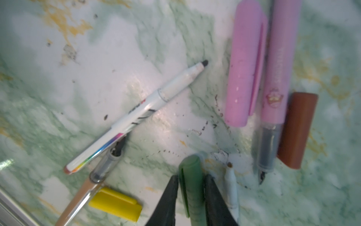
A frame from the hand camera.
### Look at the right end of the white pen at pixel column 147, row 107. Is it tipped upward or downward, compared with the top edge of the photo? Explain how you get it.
Ends: right column 207, row 60; left column 65, row 173
Result: up

